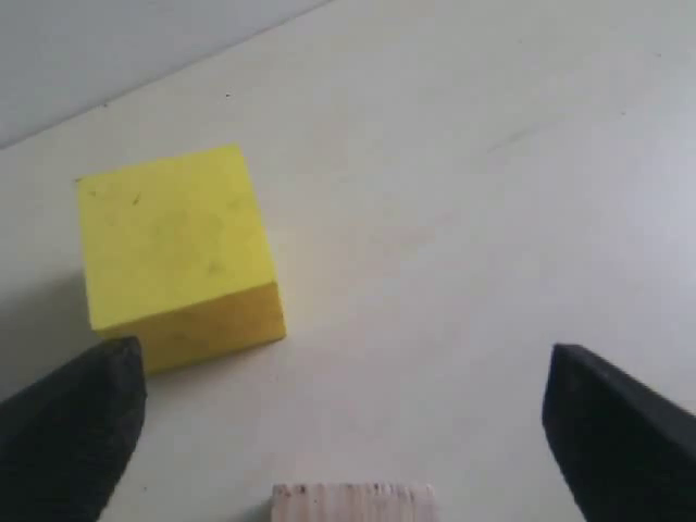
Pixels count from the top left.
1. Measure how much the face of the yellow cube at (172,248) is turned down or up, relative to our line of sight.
Up by 28°
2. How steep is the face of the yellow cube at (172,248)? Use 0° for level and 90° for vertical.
1°
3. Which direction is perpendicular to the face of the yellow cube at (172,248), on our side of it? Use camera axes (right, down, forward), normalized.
[0.05, -0.44, -0.89]
